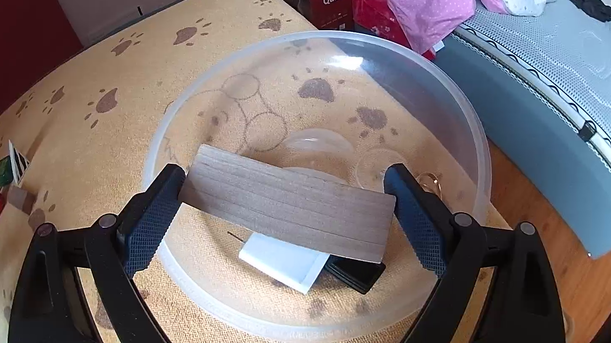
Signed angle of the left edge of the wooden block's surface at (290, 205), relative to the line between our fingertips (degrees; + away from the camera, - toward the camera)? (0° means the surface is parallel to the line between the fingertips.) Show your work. Normal (right, down, forward): (-0.01, -0.28, -0.96)
Line between the fingertips: (1.00, -0.01, 0.07)
Result: 4
